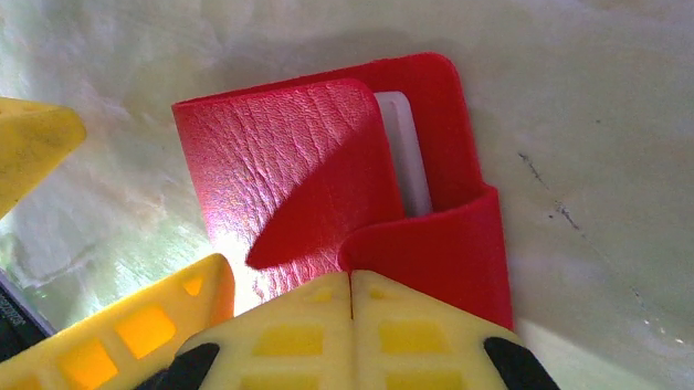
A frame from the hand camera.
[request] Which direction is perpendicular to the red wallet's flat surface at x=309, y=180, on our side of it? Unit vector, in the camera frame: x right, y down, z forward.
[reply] (-0.54, 0.38, -0.75)
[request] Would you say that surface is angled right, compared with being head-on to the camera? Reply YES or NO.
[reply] NO
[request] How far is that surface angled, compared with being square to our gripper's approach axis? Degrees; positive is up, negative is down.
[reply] 8
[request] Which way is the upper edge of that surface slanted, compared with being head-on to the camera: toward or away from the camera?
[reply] Toward.
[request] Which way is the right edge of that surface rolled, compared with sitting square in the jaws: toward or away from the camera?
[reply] Toward.
